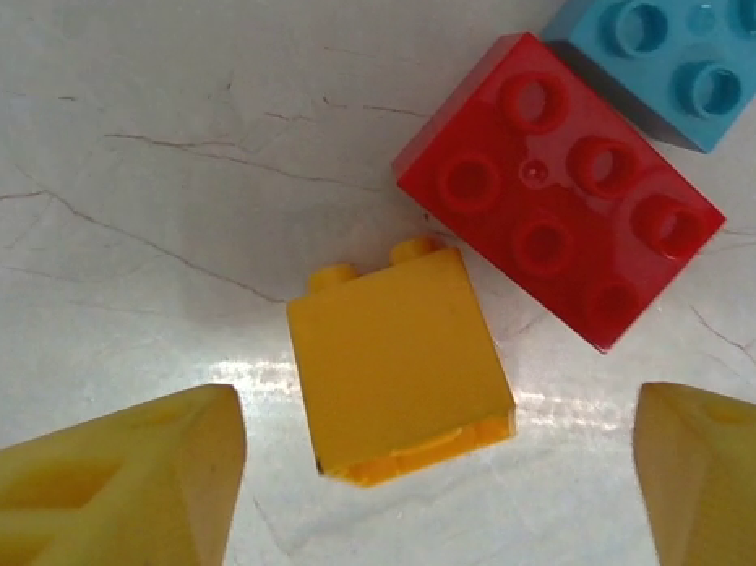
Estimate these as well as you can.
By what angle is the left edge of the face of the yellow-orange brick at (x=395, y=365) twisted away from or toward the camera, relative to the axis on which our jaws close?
7 degrees away
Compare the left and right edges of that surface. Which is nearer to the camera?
Right
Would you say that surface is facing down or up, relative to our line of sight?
Up
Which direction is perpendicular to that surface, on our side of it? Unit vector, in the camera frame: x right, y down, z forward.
(-0.20, -0.35, -0.91)
